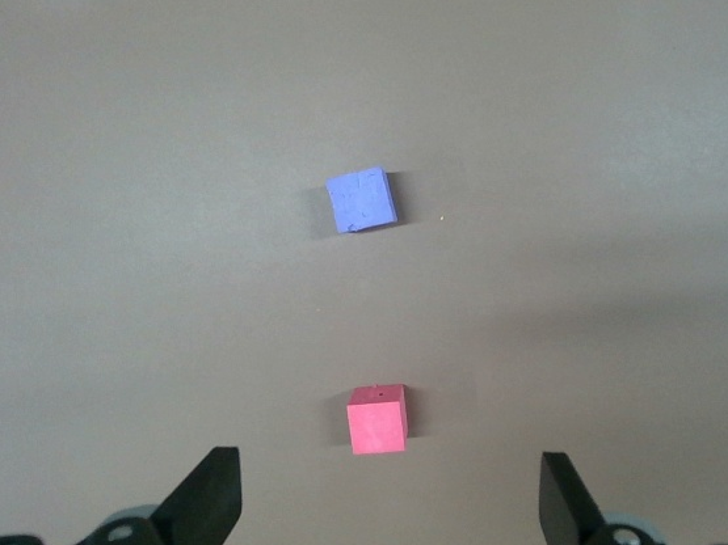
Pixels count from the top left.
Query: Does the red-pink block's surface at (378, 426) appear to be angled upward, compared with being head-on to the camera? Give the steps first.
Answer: Normal (right, down, forward): x=-0.12, y=0.18, z=-0.98
Result: Nope.
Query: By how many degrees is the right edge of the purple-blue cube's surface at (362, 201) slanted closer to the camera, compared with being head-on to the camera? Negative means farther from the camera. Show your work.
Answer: Normal (right, down, forward): x=-0.13, y=0.14, z=-0.98
Result: 8
